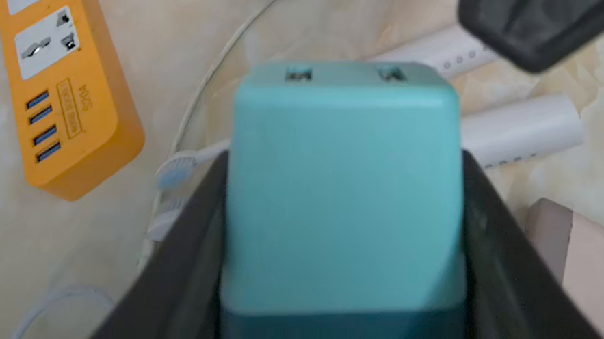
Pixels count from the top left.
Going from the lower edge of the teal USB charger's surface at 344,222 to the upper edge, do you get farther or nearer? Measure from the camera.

Nearer

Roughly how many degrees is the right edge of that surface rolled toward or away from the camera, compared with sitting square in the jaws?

Away from the camera by 4 deg

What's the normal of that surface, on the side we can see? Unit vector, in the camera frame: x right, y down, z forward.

[-0.02, 0.36, -0.93]

